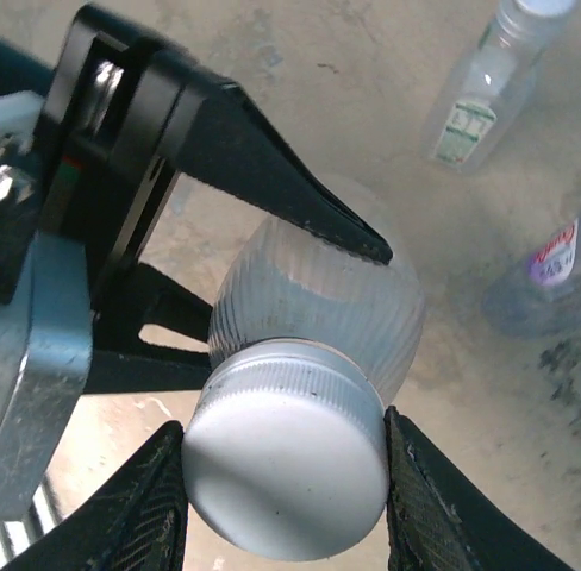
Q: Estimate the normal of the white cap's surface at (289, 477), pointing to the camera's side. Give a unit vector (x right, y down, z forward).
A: (-0.09, 0.28, -0.96)
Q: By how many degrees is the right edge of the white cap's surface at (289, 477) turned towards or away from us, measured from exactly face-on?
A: 7° towards
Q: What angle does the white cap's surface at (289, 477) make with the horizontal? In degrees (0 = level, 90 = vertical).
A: 33°
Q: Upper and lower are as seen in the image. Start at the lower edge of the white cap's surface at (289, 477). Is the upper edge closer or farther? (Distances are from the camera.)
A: Closer
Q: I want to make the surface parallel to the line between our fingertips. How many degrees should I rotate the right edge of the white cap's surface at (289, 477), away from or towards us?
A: Turn it 5° away from us
